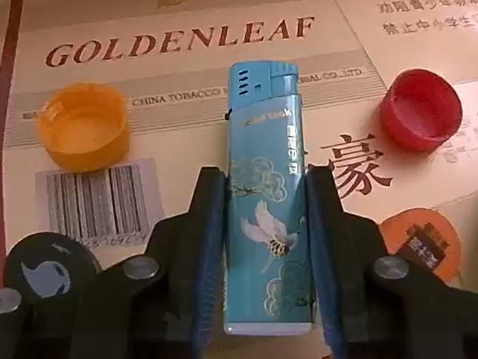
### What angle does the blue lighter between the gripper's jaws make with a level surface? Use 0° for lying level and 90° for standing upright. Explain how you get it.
Ends: upper 260,60; lower 272,336
Axis, lower to upper (right, down, forward): x=-0.01, y=-0.94, z=0.35
Up: x=0.07, y=-0.40, z=-0.91
Result: 3 degrees

